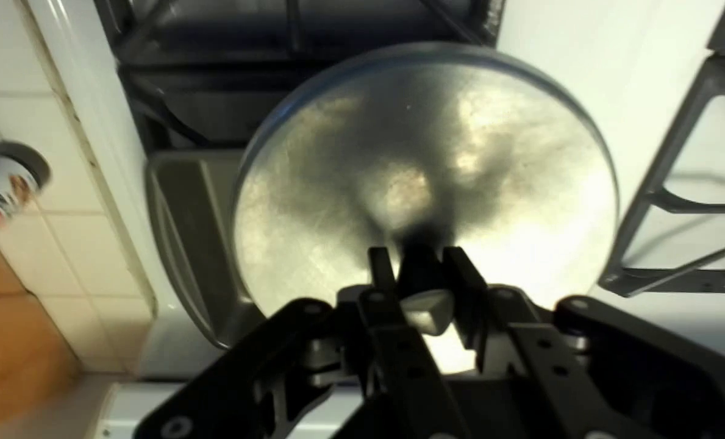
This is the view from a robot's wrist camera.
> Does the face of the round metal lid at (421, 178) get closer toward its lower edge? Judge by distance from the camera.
No
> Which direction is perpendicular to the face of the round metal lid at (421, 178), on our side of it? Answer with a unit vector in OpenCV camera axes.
[0.02, 0.50, -0.87]
